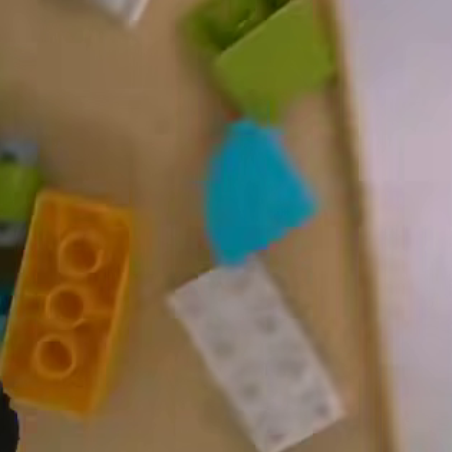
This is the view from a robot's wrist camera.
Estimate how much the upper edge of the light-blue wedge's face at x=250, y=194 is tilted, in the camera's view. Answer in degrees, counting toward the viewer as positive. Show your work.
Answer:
Normal (right, down, forward): [-0.17, 0.10, -0.98]
Result: 3
